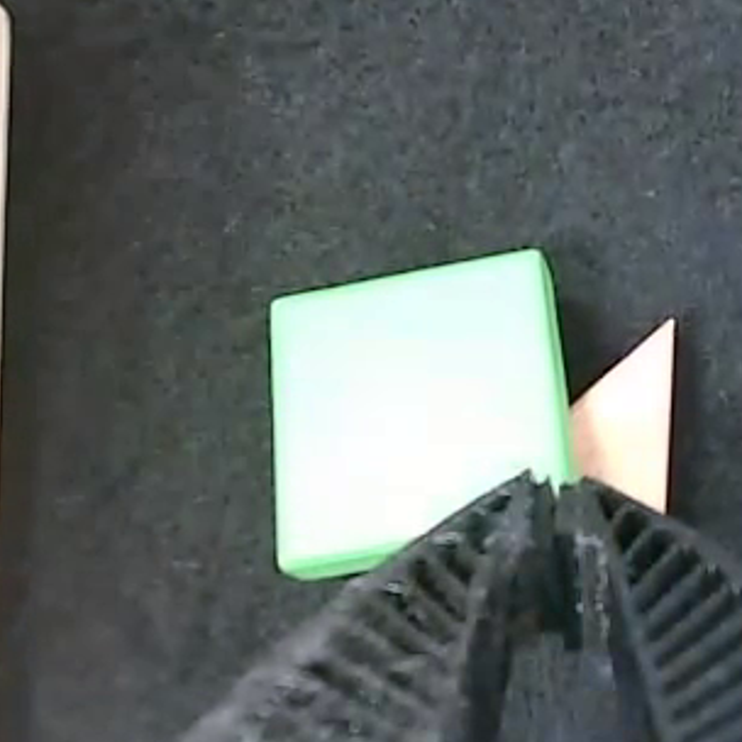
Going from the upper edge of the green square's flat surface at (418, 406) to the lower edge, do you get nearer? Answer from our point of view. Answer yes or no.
Yes
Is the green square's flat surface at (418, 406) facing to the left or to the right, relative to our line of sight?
To the left
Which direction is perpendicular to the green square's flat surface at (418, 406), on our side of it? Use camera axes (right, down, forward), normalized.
x=-0.32, y=-0.30, z=-0.90
